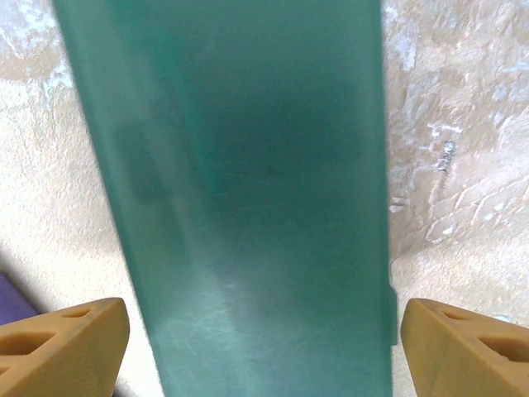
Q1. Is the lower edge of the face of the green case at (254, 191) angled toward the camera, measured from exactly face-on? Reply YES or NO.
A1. NO

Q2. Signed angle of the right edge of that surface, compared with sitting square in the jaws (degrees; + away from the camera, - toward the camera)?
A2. -2

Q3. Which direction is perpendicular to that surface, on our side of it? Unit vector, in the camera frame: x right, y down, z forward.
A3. [-0.04, 0.30, -0.95]

